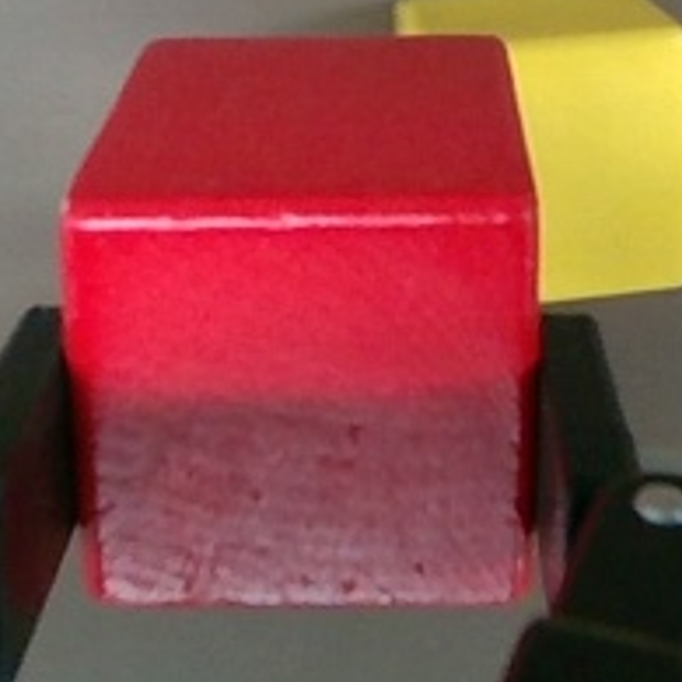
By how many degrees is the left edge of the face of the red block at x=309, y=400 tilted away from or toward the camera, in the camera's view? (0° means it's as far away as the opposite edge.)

Away from the camera by 3 deg

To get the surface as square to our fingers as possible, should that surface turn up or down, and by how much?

Turn it up by 2 deg

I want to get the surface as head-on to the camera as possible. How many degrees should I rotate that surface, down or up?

Turn it up by 28 deg

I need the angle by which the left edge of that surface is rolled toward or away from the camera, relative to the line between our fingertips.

Toward the camera by 1 deg

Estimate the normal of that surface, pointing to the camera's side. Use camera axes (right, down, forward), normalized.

(-0.02, 0.44, -0.90)

